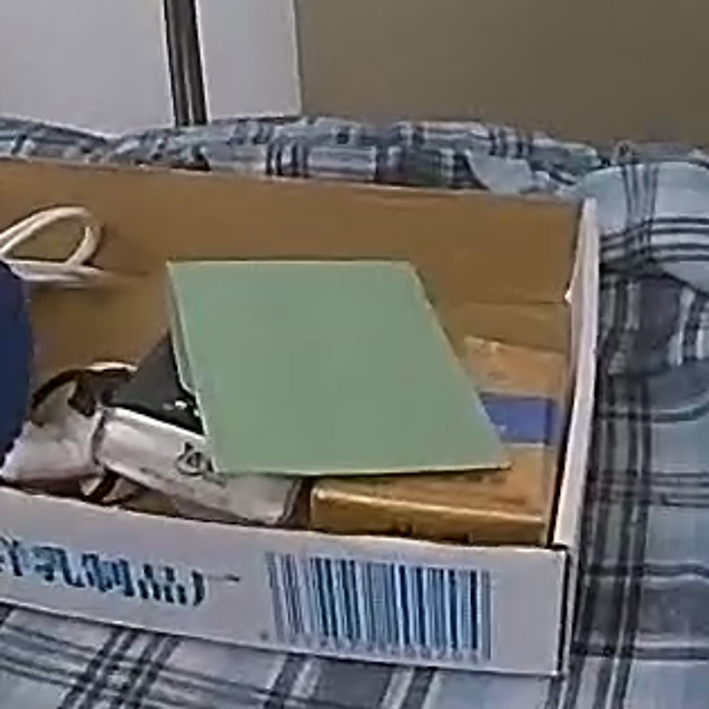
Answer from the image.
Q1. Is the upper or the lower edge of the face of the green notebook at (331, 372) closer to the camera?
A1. the lower edge

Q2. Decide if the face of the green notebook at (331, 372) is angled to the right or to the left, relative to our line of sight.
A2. to the right

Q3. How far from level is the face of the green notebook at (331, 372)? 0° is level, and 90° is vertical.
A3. 10°

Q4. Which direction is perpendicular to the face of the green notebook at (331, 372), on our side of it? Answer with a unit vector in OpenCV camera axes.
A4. x=0.12, y=-0.82, z=-0.56

